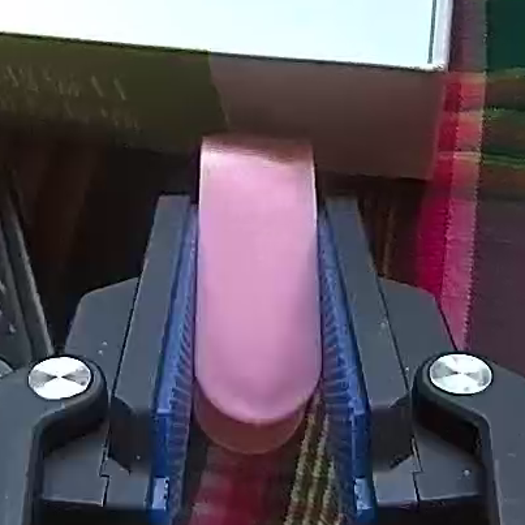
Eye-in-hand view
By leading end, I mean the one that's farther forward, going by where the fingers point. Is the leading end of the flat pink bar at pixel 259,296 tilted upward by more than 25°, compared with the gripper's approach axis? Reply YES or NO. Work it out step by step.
Ends: upper 261,138; lower 255,452
Axis, lower to upper (right, down, forward): x=0.01, y=-0.93, z=0.37
Fingers: x=-0.02, y=-0.53, z=0.85
Result: YES

